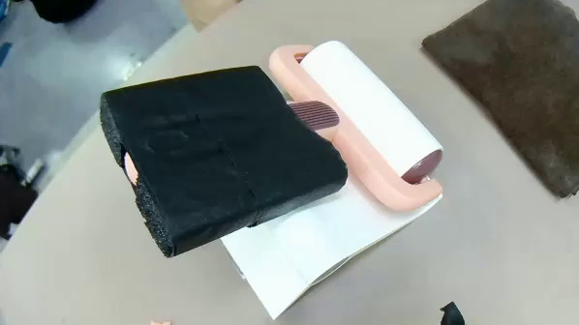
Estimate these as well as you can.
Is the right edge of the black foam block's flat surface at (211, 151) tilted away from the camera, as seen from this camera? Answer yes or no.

Yes.

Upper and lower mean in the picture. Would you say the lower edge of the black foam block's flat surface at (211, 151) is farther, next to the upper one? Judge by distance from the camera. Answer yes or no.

No.

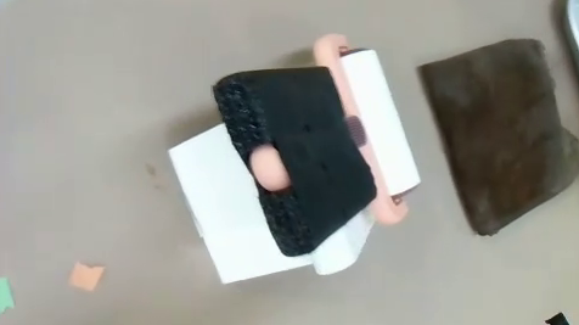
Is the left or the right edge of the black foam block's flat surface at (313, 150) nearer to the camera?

Left.

